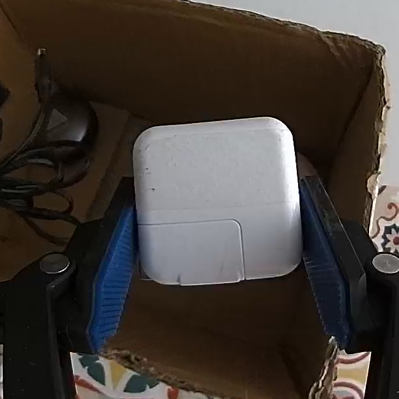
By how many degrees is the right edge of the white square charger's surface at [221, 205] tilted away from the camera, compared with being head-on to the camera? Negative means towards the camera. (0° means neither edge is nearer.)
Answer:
-2
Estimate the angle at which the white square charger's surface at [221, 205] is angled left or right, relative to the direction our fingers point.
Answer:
3 degrees left
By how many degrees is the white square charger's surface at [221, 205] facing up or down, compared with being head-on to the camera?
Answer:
1 degree down
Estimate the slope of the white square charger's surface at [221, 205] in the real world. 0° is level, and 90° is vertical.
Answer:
13 degrees
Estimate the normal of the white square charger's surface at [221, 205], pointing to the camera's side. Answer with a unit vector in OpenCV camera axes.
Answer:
(-0.08, 0.00, -1.00)
